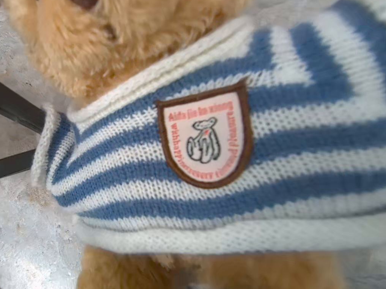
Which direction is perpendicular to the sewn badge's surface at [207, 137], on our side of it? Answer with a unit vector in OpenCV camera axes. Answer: x=-0.09, y=-0.03, z=-1.00
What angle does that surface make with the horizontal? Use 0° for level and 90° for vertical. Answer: 22 degrees
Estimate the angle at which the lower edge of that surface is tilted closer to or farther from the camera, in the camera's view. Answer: 3 degrees closer
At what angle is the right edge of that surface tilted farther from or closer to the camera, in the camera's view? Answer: 2 degrees closer
